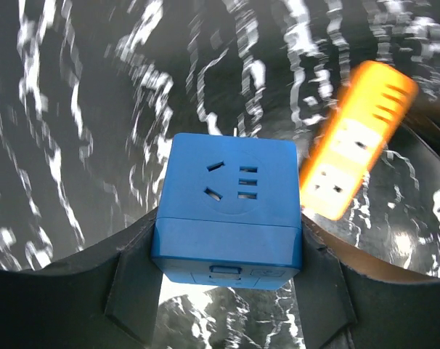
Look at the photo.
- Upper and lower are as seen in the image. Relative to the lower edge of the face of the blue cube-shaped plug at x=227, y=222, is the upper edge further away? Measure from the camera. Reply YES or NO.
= YES
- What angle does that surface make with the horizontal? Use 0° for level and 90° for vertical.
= 34°
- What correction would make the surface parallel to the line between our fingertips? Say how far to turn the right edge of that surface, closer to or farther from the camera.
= turn it closer to the camera by 1°
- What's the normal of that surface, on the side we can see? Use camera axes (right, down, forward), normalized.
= [-0.01, -0.46, -0.89]
